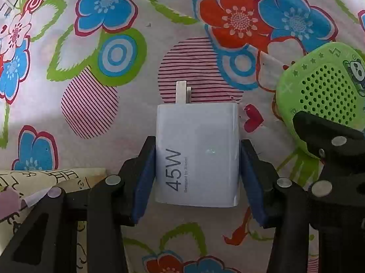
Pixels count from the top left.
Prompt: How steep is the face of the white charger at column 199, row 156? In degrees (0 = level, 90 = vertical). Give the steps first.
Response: Normal (right, down, forward): [-0.24, -0.04, -0.97]
Up: [-0.15, -0.04, -0.99]
Result: 6 deg

